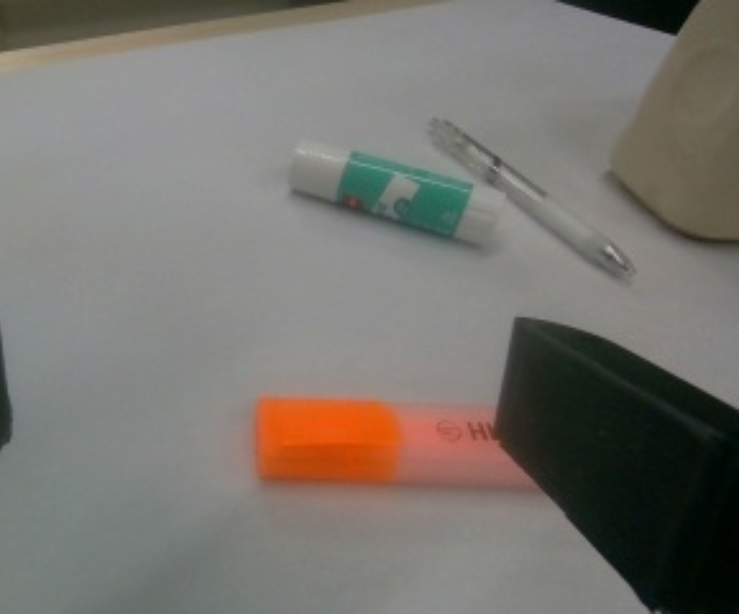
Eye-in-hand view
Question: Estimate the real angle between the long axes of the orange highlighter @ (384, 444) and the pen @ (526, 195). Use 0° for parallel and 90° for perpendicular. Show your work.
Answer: Ends: left (254, 435); right (534, 455)
Axis, right to left (right, down, forward): (-0.95, -0.08, -0.30)
Other ends: right (633, 274); left (430, 123)
Other axis, left to right: (0.49, 0.66, -0.56)
Result: 70°

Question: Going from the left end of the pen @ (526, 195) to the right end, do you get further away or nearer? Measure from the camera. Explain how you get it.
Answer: Ends: right (633, 274); left (430, 123)
Axis, left to right (right, down, forward): (0.49, 0.66, -0.56)
Result: nearer

